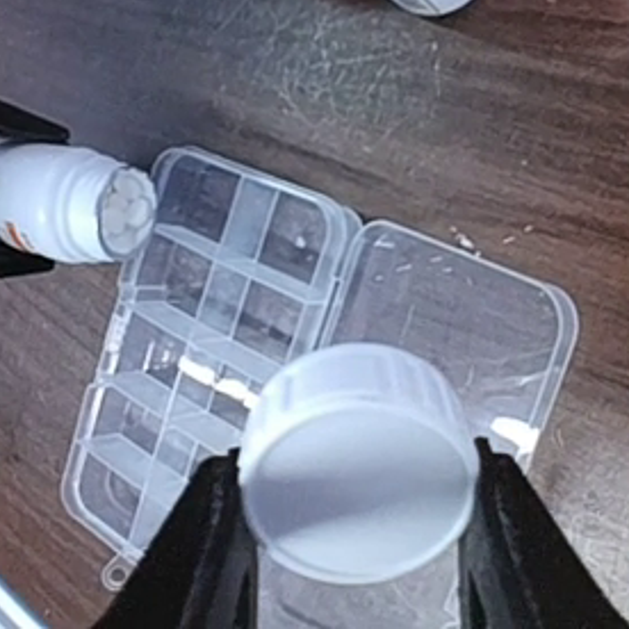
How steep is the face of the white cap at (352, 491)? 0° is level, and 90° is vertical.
35 degrees
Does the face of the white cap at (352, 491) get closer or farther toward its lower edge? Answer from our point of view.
Farther
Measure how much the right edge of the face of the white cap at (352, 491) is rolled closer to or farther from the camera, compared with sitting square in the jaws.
Farther from the camera by 1 degree
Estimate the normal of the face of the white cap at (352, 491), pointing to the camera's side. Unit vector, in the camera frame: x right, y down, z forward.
(-0.02, 0.38, -0.92)
